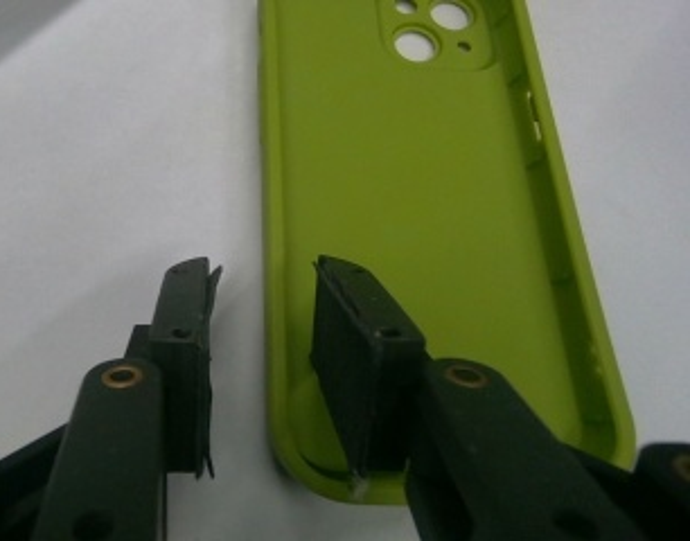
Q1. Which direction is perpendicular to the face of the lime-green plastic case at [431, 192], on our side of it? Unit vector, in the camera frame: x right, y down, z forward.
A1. (0.28, -0.31, -0.91)

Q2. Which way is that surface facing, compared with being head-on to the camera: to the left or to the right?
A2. right

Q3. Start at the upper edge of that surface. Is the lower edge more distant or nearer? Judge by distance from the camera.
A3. nearer

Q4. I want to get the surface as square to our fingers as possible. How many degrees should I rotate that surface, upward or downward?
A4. turn it down by 36°

